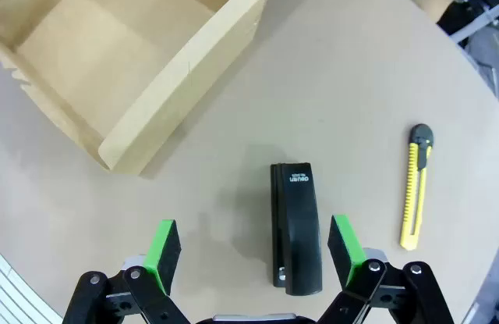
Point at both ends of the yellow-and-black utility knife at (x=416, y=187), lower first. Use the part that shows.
(x=407, y=250) and (x=420, y=124)

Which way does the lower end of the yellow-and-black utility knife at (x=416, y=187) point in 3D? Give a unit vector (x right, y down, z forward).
[-0.13, 0.99, -0.04]

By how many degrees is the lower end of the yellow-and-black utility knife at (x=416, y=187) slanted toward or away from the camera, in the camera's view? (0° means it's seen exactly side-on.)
1 degree toward the camera

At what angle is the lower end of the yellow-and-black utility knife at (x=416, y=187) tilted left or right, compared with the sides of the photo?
6 degrees left

